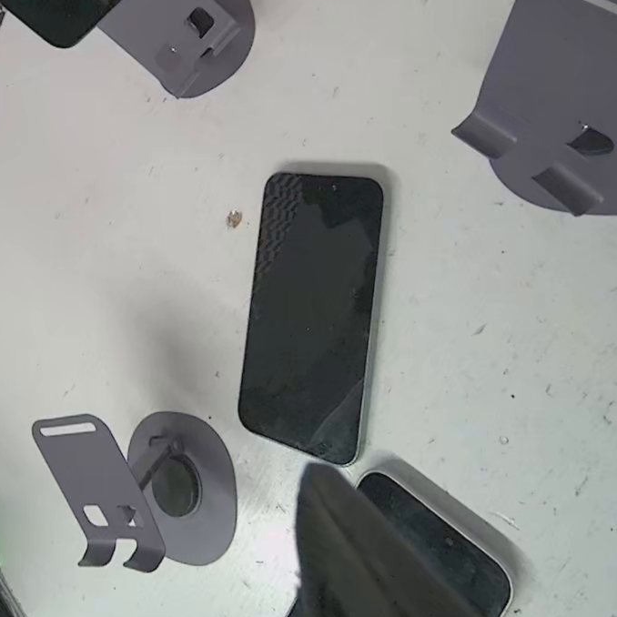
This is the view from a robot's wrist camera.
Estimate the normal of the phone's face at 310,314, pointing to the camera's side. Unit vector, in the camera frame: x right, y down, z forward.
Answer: (-0.39, -0.02, -0.92)
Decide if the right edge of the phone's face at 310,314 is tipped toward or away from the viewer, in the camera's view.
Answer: toward the viewer
